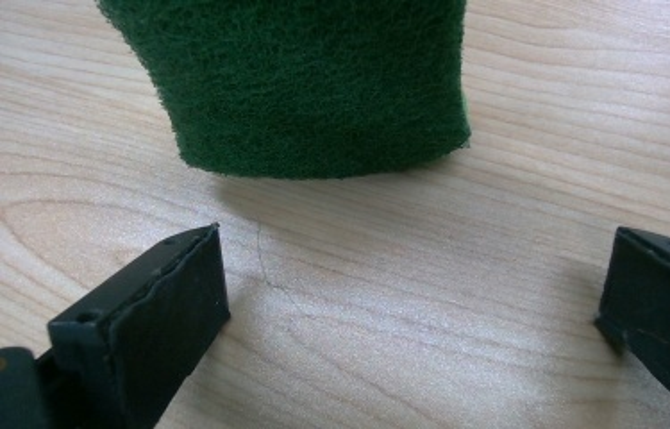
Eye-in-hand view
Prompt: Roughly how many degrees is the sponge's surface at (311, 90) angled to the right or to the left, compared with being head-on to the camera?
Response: 4° left

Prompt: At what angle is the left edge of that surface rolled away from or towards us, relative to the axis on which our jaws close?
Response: 2° towards

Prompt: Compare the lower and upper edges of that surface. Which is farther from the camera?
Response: lower

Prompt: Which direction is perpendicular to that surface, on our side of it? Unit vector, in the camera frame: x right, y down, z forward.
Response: (-0.01, 0.90, -0.43)

